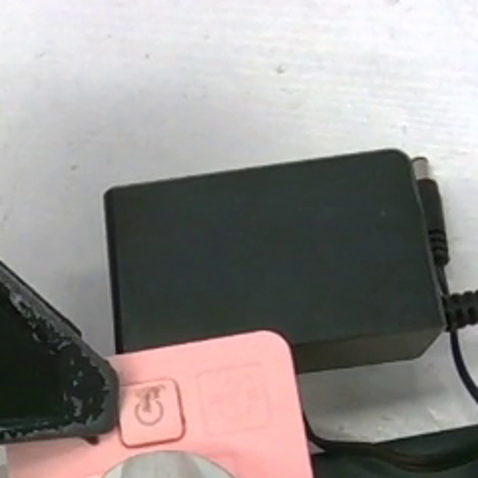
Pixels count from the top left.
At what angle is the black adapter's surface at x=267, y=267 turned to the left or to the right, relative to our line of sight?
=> 0°
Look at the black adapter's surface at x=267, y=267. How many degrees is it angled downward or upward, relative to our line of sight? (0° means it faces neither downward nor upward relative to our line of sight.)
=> up by 25°
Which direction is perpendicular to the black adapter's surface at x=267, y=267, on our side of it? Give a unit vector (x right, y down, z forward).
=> [-0.03, -0.45, -0.89]
